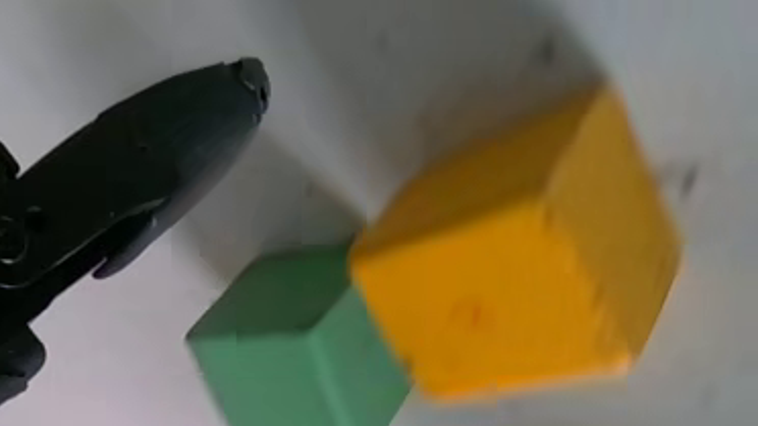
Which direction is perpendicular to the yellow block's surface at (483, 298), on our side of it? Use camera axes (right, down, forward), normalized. x=-0.39, y=0.46, z=-0.80
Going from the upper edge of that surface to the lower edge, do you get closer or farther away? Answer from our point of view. farther away
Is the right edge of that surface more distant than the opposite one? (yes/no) no
